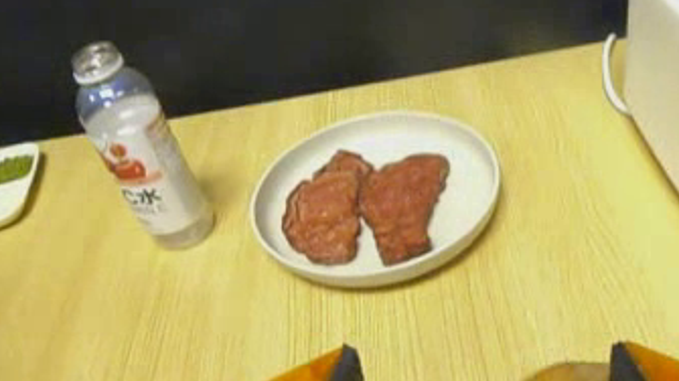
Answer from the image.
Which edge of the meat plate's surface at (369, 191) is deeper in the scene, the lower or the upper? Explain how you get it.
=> Normal (right, down, forward): [-0.25, -0.71, -0.66]
Result: upper
